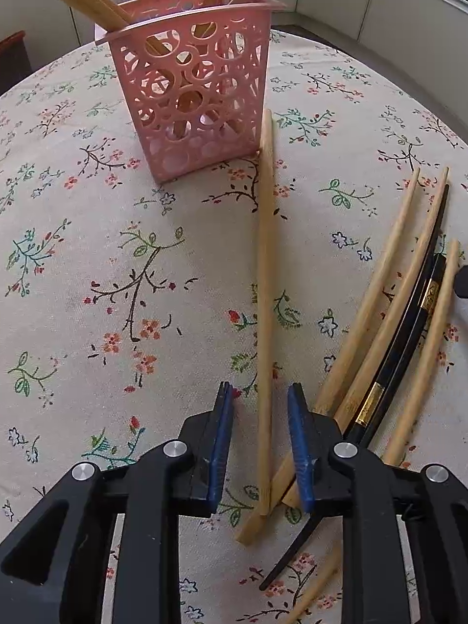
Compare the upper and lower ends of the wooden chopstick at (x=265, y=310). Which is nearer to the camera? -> The lower end.
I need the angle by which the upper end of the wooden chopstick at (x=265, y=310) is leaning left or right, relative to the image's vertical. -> 0 degrees.
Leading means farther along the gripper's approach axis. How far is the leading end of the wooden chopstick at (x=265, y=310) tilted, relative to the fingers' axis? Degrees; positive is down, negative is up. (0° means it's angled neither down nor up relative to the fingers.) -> -57
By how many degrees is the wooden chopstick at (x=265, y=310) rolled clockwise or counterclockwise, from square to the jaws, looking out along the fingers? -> 0 degrees.
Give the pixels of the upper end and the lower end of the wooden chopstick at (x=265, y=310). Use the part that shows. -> (x=266, y=108) and (x=263, y=513)
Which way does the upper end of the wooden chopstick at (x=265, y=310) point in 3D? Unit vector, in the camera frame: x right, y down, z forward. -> x=0.04, y=-0.94, z=0.33
